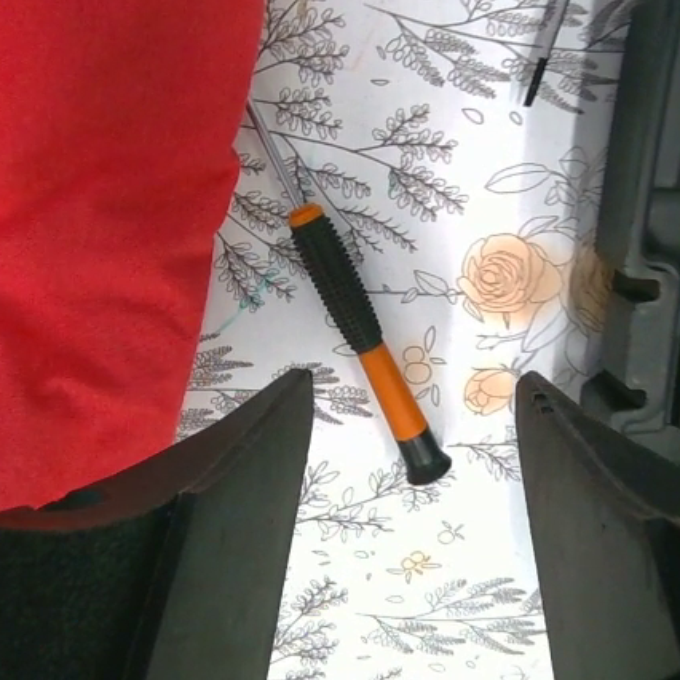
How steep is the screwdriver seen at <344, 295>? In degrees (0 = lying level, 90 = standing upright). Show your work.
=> Ends: upper <250, 102>; lower <435, 480>
Axis, lower to upper (right, down, forward): x=-0.43, y=-0.87, z=-0.24
Up: x=0.03, y=0.31, z=-0.95
Result: 3°.
